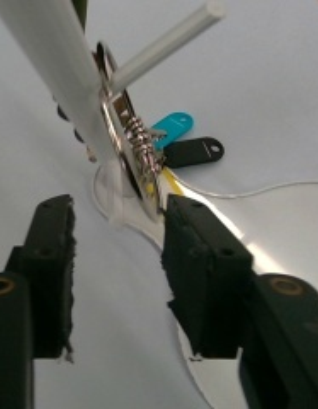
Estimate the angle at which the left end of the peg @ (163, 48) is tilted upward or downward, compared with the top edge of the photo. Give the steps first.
Ends: left (110, 85); right (223, 6)
Result: downward by 35°
